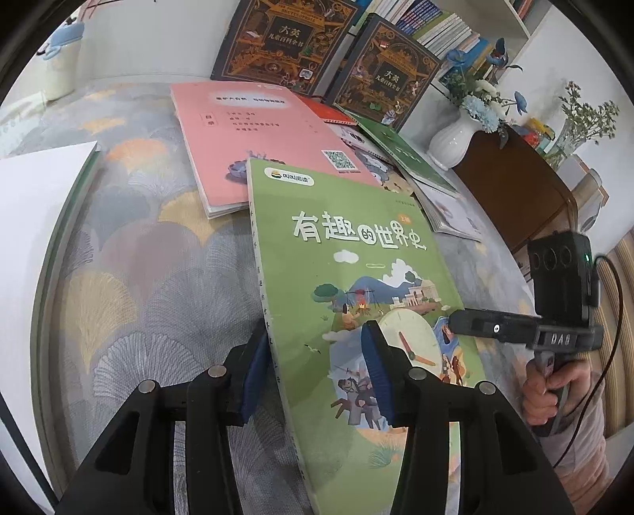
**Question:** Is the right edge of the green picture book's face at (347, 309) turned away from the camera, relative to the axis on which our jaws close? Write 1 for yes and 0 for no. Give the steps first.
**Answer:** Normal (right, down, forward): (0.43, -0.48, -0.77)
Line between the fingertips: (1.00, 0.01, 0.02)
Result: 1

